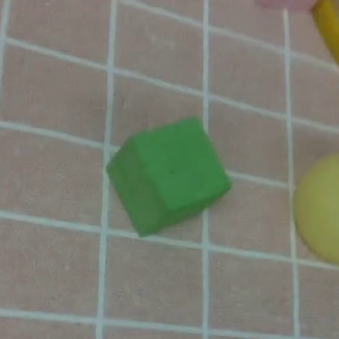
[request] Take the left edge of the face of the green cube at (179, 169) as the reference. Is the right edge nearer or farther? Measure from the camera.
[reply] farther
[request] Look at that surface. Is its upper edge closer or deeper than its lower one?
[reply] deeper
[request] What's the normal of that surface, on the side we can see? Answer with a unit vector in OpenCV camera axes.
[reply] (0.40, -0.41, -0.82)
